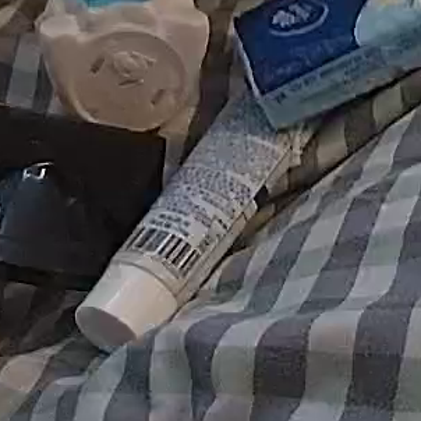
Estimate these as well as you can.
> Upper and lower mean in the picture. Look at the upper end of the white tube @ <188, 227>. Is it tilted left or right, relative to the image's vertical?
Right
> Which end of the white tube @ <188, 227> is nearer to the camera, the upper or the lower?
The lower end
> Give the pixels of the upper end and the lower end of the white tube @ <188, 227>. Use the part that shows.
<277, 105> and <97, 346>
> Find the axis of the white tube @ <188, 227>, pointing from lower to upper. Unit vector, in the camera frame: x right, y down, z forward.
[0.44, -0.62, 0.65]
